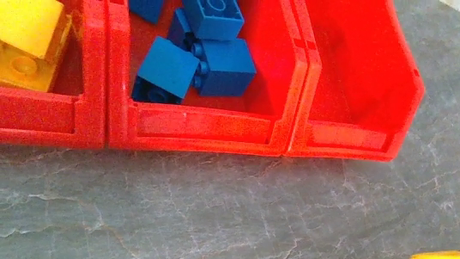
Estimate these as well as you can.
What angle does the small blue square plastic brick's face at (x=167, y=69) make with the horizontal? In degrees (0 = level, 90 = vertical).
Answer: 2 degrees
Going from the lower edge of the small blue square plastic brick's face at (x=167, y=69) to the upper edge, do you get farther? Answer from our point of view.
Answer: yes
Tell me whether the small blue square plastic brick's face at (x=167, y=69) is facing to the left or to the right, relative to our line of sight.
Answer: to the right
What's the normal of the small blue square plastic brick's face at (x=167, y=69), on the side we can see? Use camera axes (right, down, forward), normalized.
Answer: x=0.39, y=-0.48, z=-0.79
